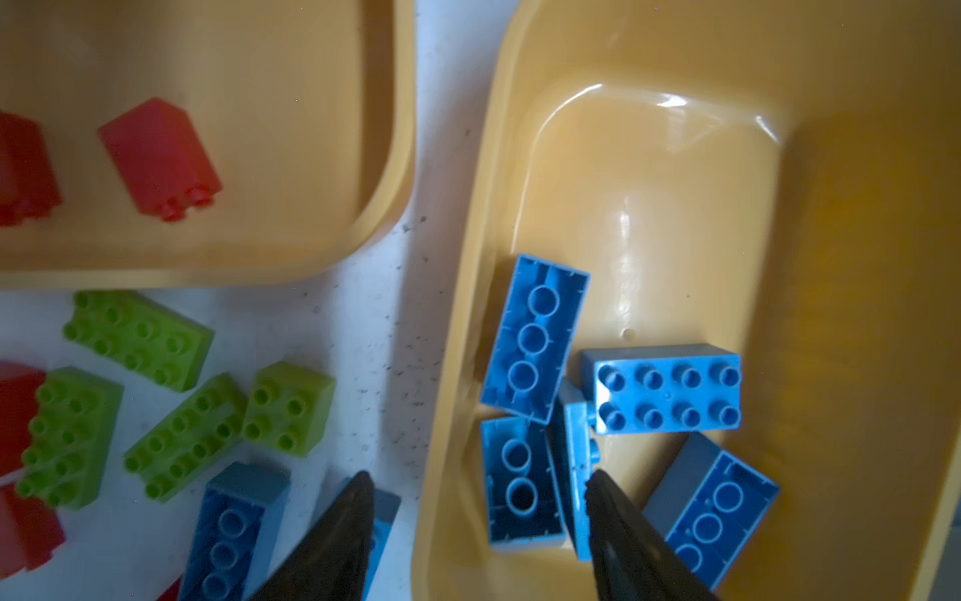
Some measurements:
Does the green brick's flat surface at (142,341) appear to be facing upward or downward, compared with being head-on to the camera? downward
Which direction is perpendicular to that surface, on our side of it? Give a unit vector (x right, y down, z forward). x=-0.01, y=0.13, z=-0.99
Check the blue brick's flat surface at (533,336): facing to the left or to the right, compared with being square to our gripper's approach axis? to the left
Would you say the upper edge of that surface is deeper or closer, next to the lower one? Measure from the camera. closer
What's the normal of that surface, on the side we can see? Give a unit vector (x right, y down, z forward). x=-0.13, y=0.07, z=-0.99
